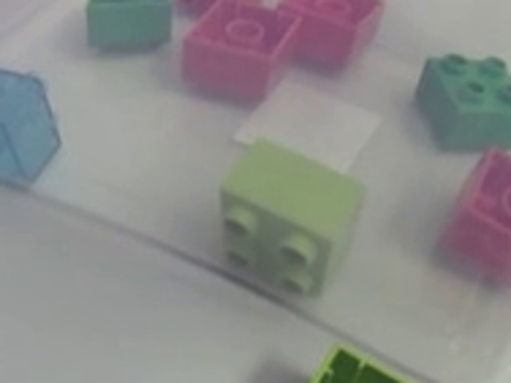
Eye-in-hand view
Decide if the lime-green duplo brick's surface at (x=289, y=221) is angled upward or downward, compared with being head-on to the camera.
down
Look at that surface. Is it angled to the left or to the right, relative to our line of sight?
left
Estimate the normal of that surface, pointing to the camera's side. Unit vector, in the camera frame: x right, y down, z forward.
x=-0.49, y=0.68, z=-0.54
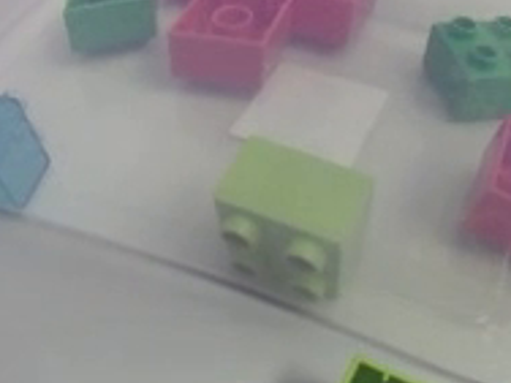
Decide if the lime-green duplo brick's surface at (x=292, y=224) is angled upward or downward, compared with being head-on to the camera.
down
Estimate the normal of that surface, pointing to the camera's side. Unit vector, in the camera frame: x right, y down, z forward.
x=-0.42, y=0.76, z=-0.50
